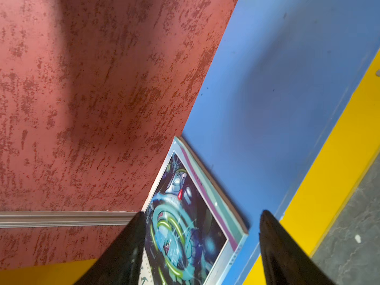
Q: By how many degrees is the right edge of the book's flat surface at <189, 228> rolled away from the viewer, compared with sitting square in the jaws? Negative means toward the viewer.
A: -53
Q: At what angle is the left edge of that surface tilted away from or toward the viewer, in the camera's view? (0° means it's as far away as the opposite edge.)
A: away from the viewer by 56°
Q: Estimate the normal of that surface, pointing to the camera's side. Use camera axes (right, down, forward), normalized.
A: (-0.82, -0.19, -0.53)
